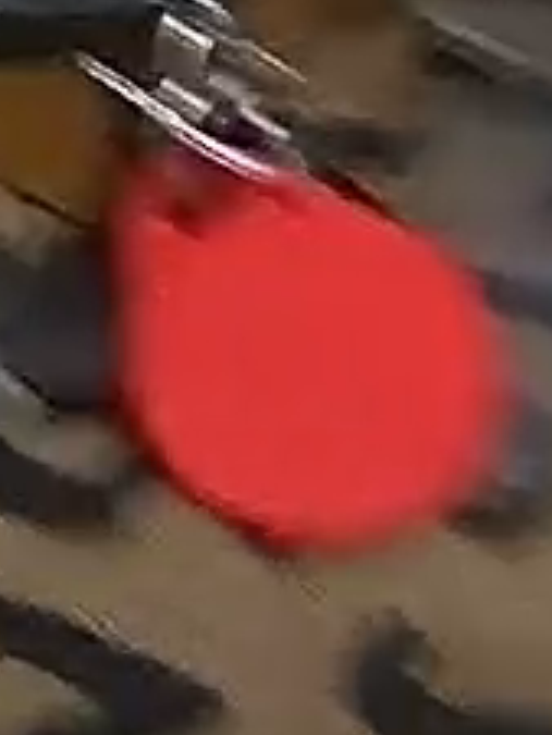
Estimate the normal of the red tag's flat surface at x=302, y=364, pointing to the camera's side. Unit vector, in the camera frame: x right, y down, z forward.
[0.07, -0.41, -0.91]
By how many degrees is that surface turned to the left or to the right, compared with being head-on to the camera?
5 deg right
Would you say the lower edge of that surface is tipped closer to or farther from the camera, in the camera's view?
closer
